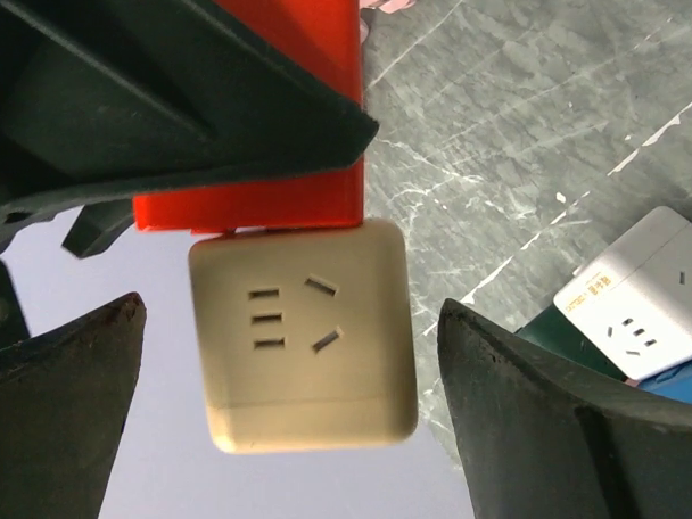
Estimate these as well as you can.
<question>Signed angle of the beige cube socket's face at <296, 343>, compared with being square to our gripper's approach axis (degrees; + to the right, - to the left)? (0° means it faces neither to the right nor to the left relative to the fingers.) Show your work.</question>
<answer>Normal (right, down, forward): [-0.03, 0.12, -0.99]
Fingers: [-0.03, -0.79, 0.61]
Result: -8</answer>
